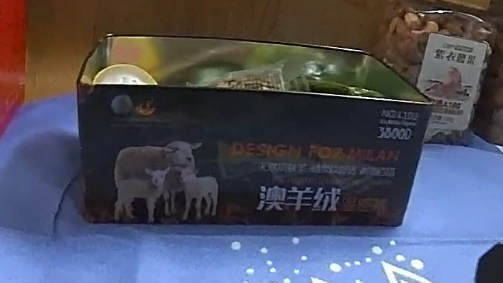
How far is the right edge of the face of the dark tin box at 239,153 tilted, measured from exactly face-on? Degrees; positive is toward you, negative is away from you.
-8

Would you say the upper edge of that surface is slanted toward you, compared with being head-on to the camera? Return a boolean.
True

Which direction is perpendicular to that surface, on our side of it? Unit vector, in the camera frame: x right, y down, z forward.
x=0.15, y=0.38, z=-0.91

